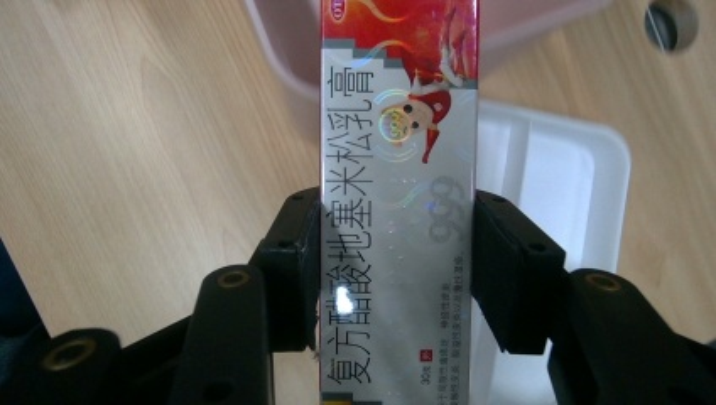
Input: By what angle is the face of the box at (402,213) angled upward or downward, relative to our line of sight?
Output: down by 6 degrees
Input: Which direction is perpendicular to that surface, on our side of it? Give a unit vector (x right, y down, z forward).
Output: [-0.01, 0.07, -1.00]
